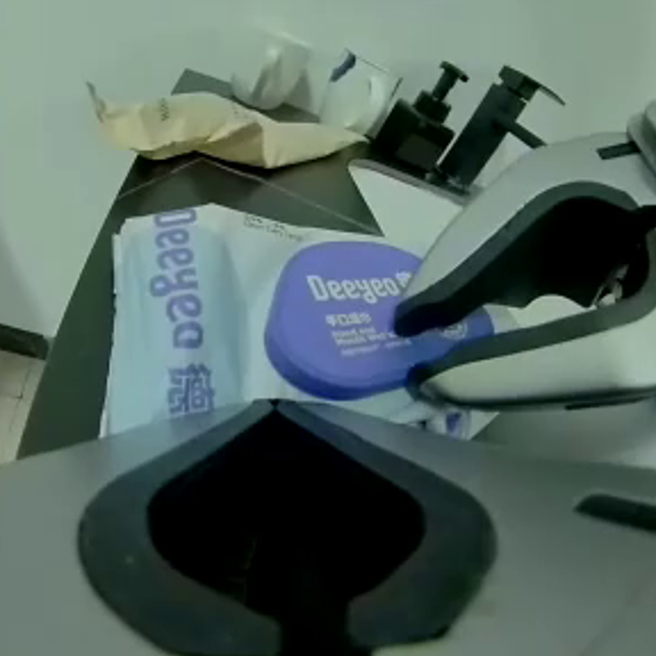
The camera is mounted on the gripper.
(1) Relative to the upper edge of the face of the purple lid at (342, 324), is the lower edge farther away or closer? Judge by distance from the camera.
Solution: closer
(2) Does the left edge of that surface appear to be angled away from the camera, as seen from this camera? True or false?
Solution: false
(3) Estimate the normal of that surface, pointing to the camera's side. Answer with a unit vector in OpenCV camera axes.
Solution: [0.37, -0.57, -0.73]
